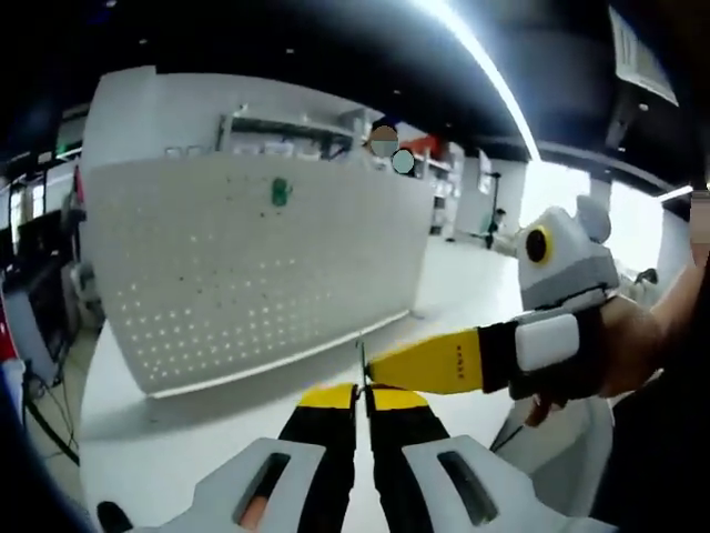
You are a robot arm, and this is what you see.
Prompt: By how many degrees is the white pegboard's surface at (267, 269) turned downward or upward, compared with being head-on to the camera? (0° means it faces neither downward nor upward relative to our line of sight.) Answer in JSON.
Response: {"direction": "down", "degrees": 18}

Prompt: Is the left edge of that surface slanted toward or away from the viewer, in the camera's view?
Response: toward

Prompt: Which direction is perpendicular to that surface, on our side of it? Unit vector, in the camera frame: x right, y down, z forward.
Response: (0.65, 0.29, -0.71)

